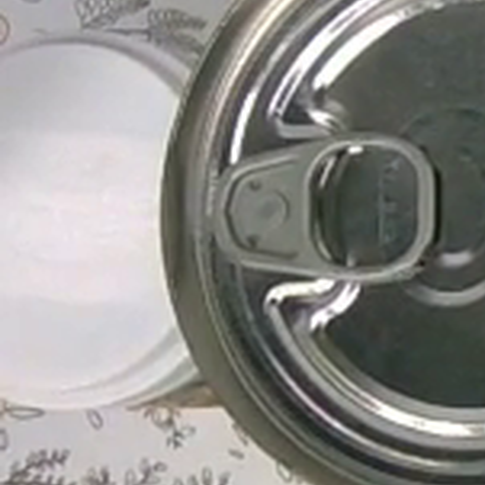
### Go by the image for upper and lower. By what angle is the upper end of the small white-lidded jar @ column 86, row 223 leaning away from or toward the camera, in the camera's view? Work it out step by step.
Ends: upper column 80, row 37; lower column 93, row 406
Axis, lower to upper (right, down, forward): (-0.02, -0.99, 0.12)
Result: 8° away from the camera

